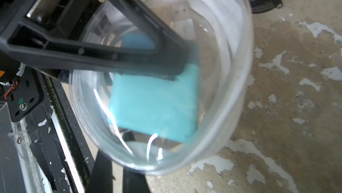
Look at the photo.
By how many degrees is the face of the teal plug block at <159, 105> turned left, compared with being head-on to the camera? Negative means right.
-4
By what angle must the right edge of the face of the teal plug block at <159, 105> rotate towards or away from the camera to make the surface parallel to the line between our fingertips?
Turn it 10° away from the camera
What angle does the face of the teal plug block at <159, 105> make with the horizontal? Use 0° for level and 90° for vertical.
11°
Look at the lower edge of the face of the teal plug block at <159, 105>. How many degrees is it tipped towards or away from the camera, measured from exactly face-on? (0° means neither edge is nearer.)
3° towards
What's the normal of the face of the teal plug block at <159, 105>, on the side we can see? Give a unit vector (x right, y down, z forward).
x=0.14, y=-0.11, z=-0.98
